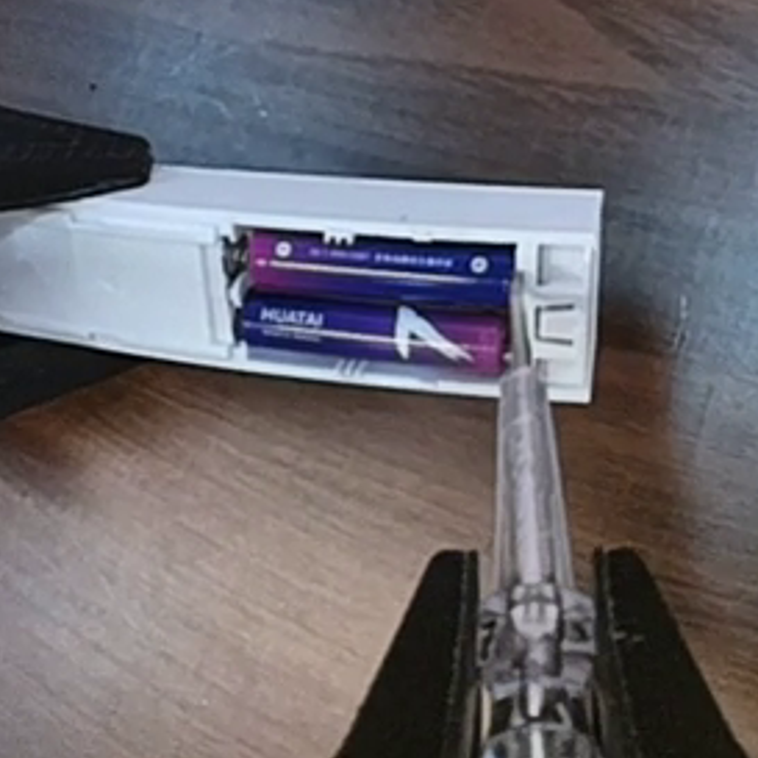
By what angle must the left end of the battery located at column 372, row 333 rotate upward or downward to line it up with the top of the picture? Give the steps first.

Ends: left column 239, row 316; right column 506, row 347
Result: turn it down by 7 deg

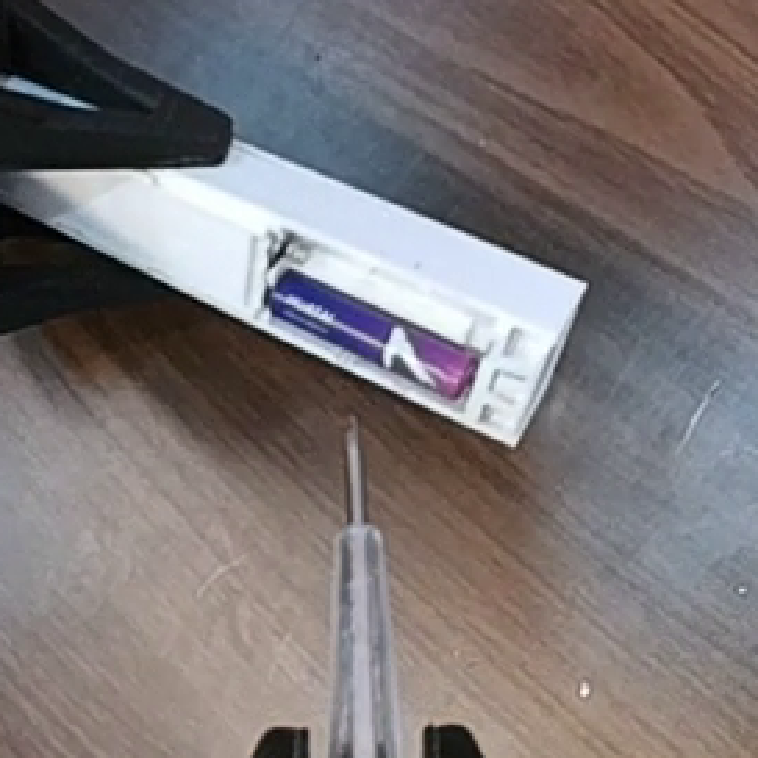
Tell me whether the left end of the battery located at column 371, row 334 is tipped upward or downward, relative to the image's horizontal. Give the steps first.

Ends: left column 270, row 288; right column 473, row 380
Result: up

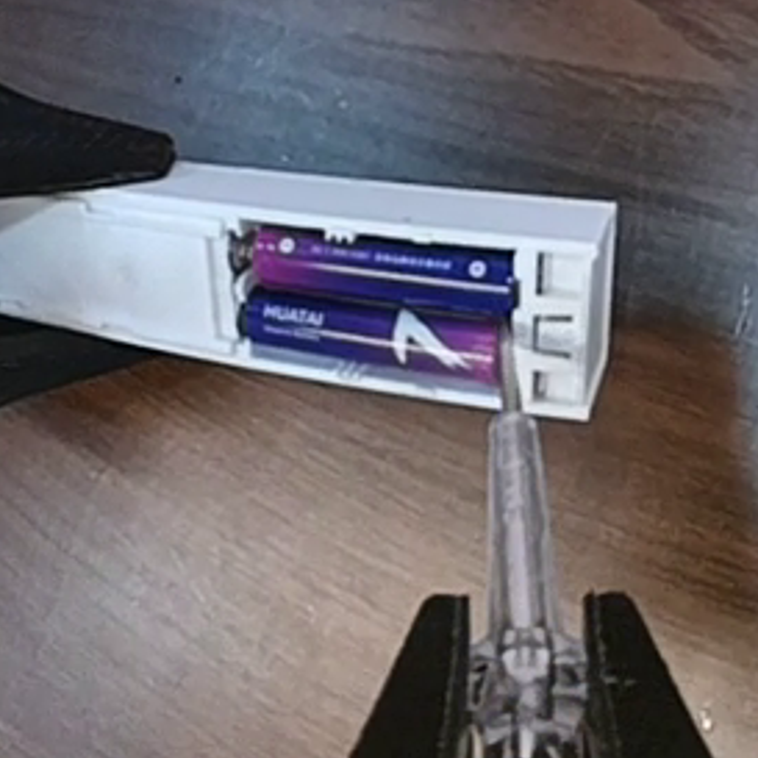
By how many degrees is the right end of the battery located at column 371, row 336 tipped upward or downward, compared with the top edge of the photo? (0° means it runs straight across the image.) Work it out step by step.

Ends: right column 502, row 355; left column 240, row 314
Result: down by 9 deg

